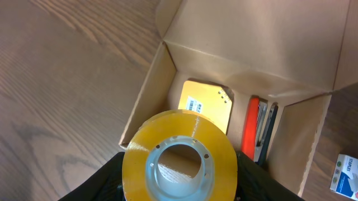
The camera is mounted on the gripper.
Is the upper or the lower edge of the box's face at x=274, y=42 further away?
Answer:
The upper edge.
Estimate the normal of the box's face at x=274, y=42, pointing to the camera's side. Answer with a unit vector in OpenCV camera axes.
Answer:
x=-0.10, y=-0.28, z=-0.95
